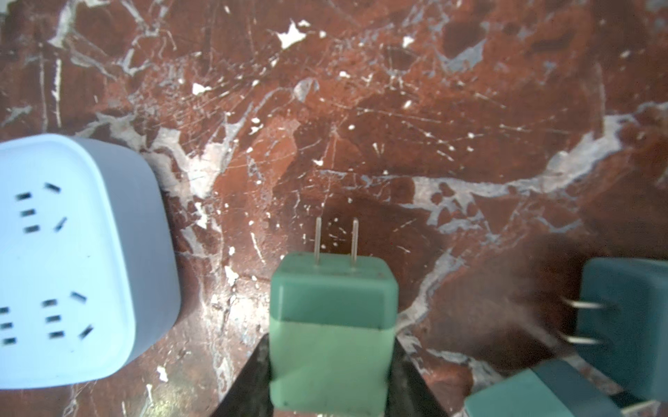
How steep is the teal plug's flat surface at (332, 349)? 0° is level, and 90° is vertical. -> 4°
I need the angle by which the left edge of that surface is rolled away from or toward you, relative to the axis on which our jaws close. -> away from me by 3°
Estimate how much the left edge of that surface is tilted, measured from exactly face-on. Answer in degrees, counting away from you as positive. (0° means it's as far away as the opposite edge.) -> 1
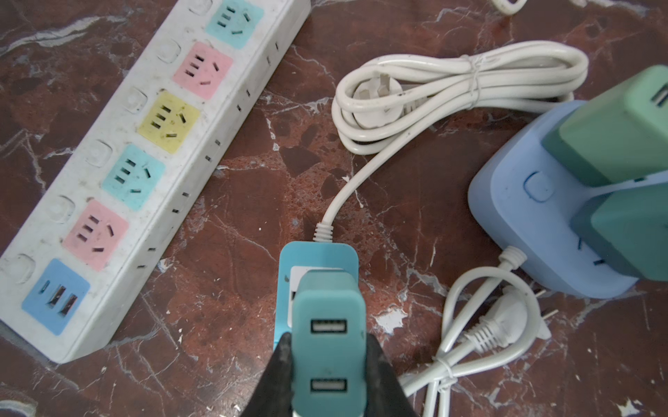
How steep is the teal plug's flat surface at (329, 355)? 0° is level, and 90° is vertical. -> 4°
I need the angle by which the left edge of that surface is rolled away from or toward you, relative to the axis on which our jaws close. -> 0°
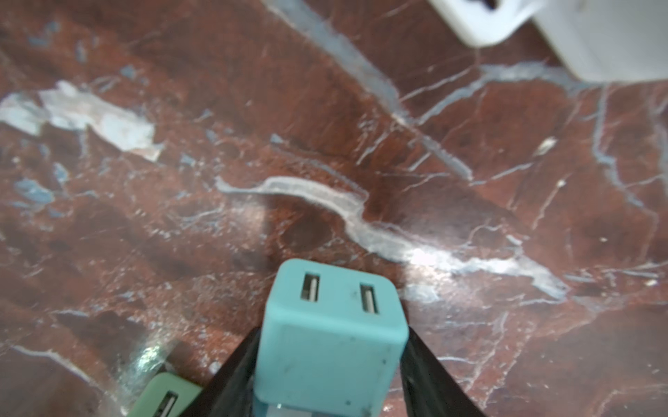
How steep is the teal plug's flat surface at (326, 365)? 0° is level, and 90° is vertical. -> 9°
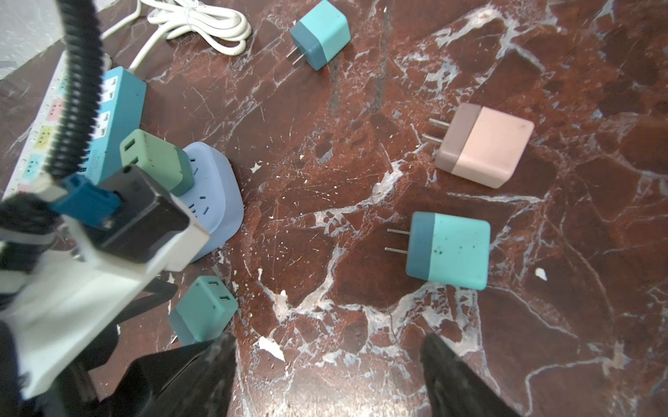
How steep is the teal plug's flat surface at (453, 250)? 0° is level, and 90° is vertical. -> 4°
